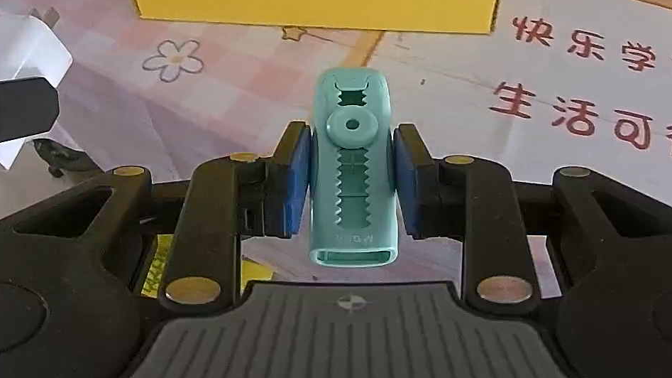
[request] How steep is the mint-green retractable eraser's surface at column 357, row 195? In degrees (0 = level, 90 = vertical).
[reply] 26°
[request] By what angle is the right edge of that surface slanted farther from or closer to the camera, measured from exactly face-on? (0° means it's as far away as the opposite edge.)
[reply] closer by 2°
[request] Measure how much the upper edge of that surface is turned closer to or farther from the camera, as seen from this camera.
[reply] farther by 4°
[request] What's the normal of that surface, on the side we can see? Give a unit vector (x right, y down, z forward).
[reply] (-0.07, -0.09, -0.99)
